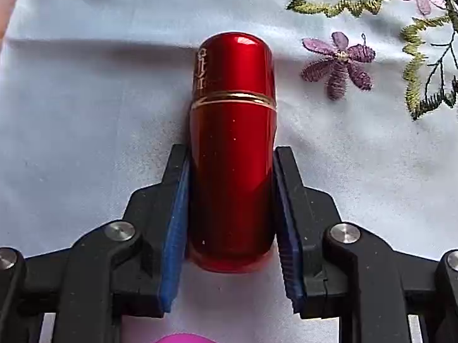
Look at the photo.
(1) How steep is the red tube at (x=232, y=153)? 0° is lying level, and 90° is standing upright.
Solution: 7 deg
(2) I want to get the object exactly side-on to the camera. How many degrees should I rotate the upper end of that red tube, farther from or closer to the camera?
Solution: turn it closer to the camera by 7 deg
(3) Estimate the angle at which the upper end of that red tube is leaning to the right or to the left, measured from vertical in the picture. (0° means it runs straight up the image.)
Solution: left by 2 deg
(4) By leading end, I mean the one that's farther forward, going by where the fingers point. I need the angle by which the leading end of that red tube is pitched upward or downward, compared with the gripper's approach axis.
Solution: up by 55 deg
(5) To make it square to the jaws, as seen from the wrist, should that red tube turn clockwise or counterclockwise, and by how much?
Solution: turn it CW by 3 deg
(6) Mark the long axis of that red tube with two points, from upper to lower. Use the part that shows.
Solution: (x=227, y=32) and (x=237, y=272)
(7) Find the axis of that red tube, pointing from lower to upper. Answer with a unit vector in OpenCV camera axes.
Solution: [-0.04, -1.00, 0.07]
